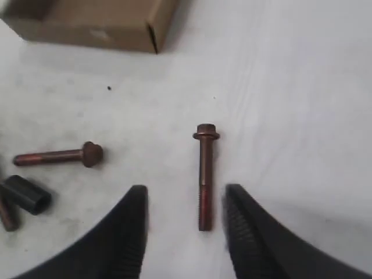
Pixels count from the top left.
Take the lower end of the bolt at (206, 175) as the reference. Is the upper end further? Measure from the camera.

Yes.

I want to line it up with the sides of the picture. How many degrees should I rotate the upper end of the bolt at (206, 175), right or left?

Turn it 1 deg left.

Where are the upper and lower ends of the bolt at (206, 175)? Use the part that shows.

(207, 124) and (205, 231)

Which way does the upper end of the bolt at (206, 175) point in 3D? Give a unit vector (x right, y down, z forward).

(0.04, -0.97, 0.26)

